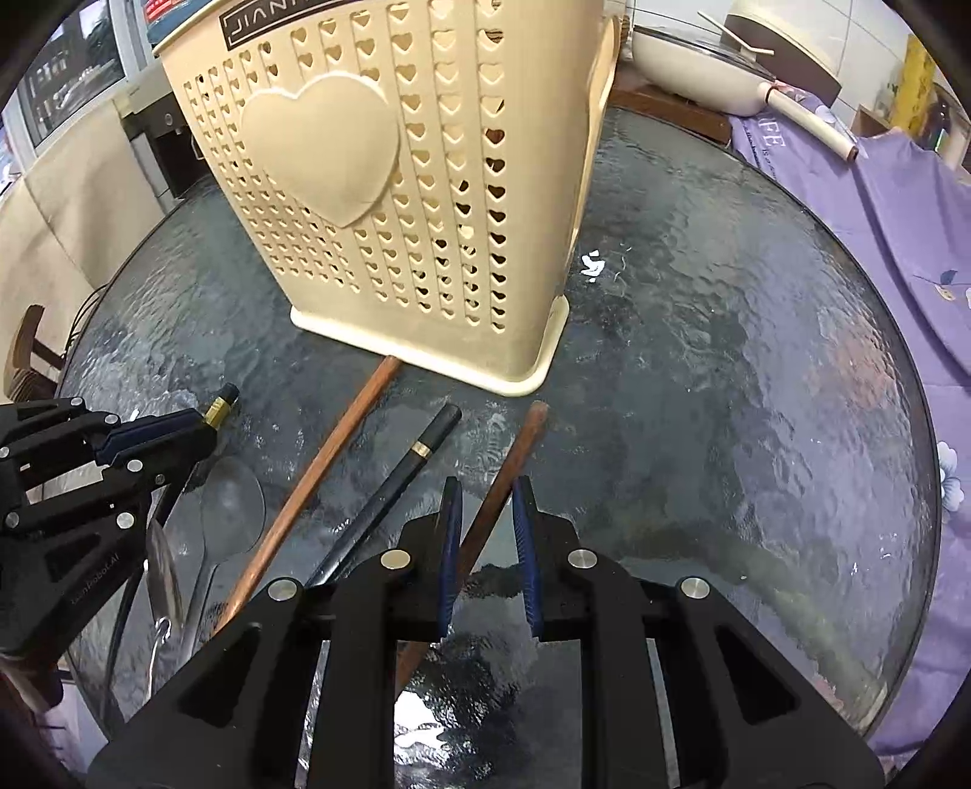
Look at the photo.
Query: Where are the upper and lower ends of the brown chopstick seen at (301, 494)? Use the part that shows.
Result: (396, 358) and (220, 634)
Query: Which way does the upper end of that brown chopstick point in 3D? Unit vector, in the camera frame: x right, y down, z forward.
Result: (0.46, -0.77, 0.43)
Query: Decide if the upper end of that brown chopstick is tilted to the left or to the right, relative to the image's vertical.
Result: Right.
